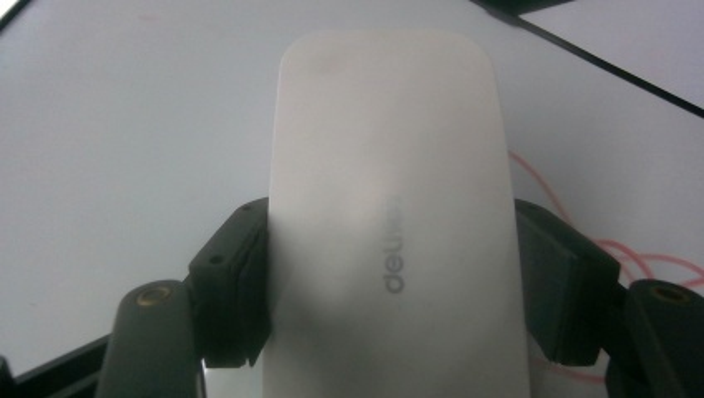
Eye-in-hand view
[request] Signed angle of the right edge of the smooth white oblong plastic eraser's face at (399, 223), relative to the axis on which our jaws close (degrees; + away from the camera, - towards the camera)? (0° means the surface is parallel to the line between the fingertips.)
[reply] -1
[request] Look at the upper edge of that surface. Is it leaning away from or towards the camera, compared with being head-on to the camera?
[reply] away from the camera
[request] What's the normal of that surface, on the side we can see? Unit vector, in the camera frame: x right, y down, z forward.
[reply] x=-0.02, y=-0.26, z=-0.97
